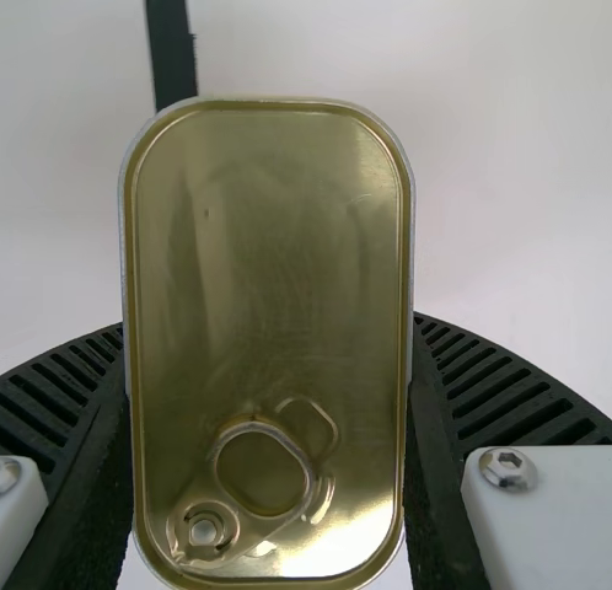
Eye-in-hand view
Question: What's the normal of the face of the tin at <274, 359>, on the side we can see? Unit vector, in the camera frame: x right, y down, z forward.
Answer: (0.05, 0.05, -1.00)

